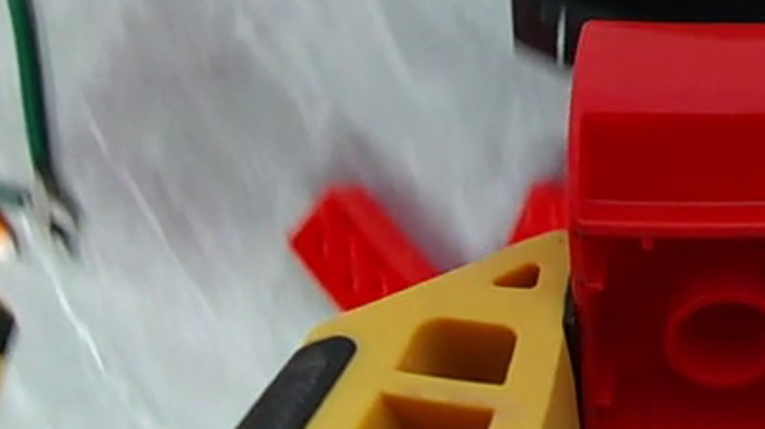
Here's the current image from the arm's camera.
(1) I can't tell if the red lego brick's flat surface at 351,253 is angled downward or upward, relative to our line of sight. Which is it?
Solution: Down
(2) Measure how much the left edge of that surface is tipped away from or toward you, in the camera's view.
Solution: 33° away
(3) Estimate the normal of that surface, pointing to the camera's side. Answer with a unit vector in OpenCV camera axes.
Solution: [-0.50, 0.15, -0.85]
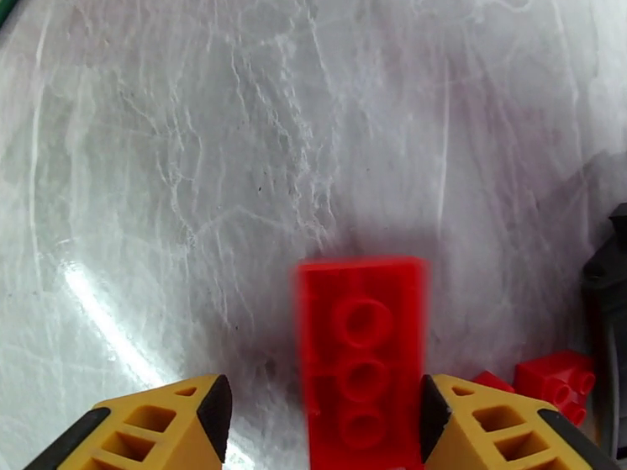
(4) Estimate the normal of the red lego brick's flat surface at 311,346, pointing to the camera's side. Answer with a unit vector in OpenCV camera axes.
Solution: [0.01, 0.03, -1.00]
